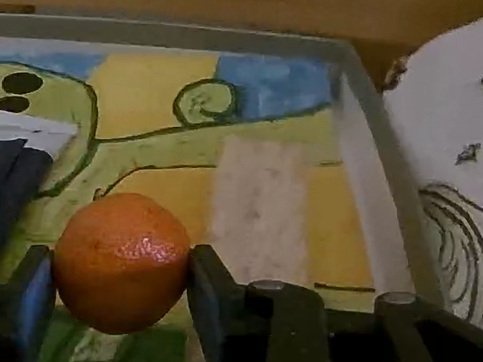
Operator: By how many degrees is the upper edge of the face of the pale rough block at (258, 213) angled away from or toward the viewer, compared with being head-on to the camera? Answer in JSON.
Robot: {"direction": "away", "degrees": 55}
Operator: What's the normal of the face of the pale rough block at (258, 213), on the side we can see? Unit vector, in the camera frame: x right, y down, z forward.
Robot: x=0.05, y=-0.84, z=-0.53
